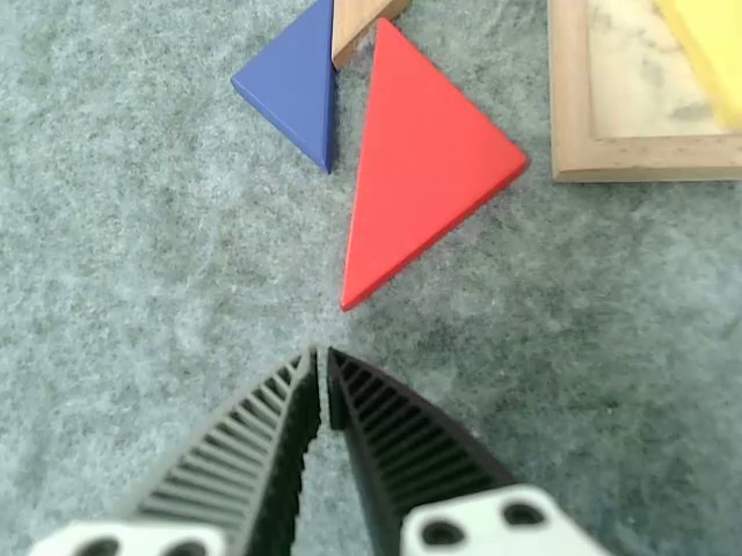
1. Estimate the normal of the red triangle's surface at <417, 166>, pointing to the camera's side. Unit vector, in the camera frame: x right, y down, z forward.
x=-0.14, y=-0.22, z=-0.97
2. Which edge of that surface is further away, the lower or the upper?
The upper edge
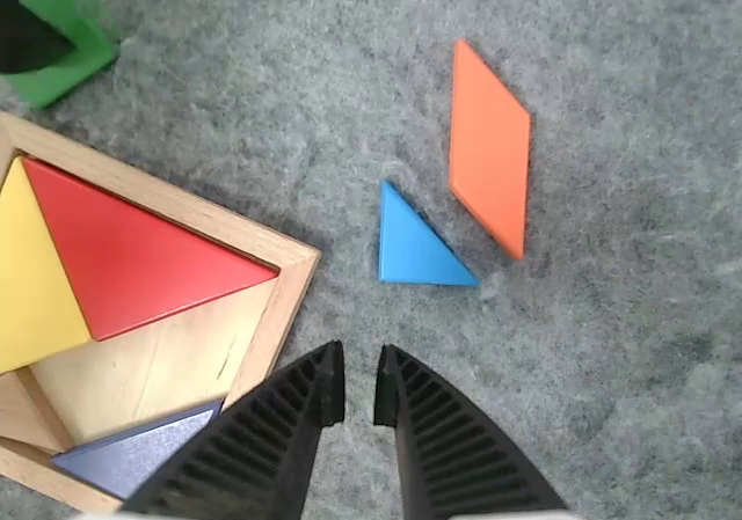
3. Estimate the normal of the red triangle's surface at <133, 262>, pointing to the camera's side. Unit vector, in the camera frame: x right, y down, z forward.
x=-0.05, y=0.05, z=-1.00
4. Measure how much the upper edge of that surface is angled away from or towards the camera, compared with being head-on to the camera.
Towards the camera by 4 degrees
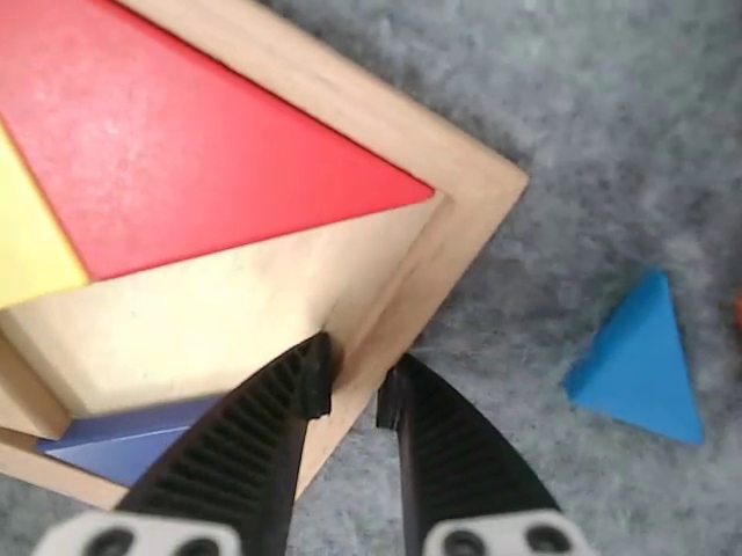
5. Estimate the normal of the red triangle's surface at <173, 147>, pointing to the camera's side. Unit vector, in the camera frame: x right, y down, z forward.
x=0.00, y=0.50, z=-0.87
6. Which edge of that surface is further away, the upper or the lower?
The lower edge
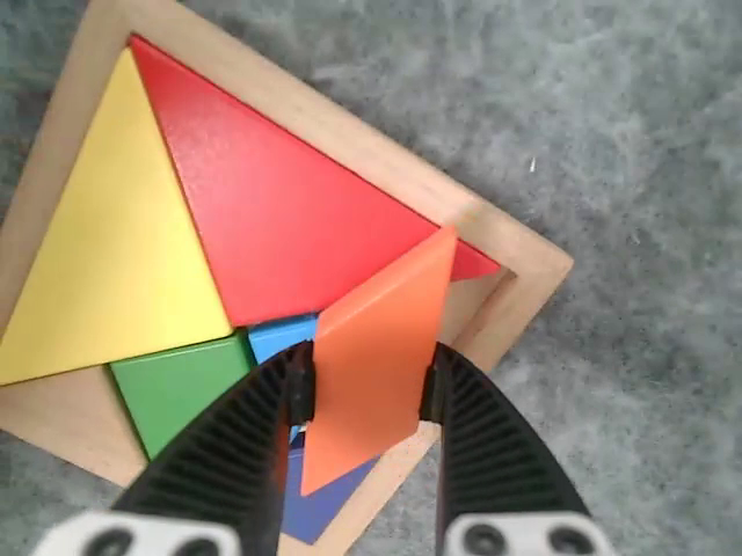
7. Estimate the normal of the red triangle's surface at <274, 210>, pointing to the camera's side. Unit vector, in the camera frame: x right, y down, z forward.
x=-0.03, y=0.33, z=-0.94
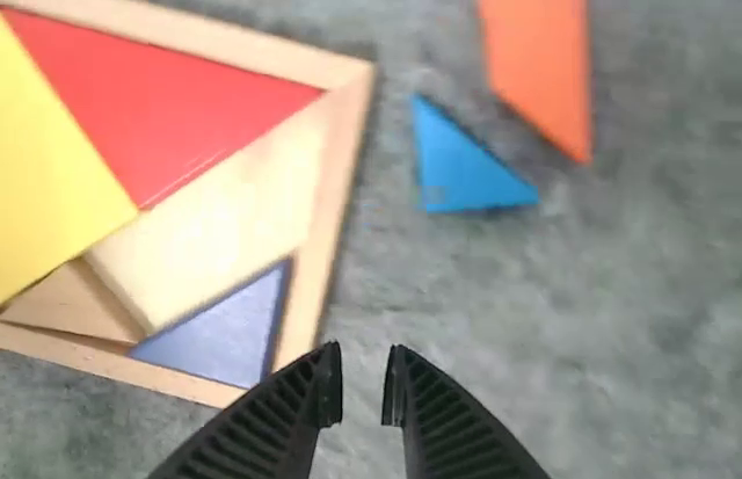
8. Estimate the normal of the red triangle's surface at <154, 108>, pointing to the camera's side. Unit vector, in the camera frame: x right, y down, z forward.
x=-0.11, y=0.14, z=-0.98
